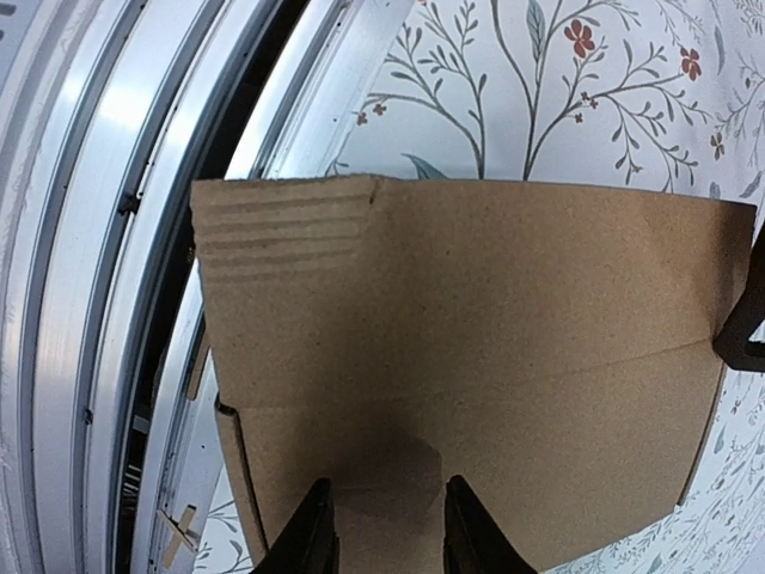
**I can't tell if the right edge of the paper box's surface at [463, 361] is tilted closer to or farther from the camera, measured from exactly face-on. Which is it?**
farther

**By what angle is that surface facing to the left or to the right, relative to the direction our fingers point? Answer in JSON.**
{"direction": "right", "degrees": 10}

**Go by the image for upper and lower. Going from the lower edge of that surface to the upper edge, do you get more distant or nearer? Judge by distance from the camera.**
nearer

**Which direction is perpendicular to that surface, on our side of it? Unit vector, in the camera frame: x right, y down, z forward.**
(0.17, 0.19, -0.97)

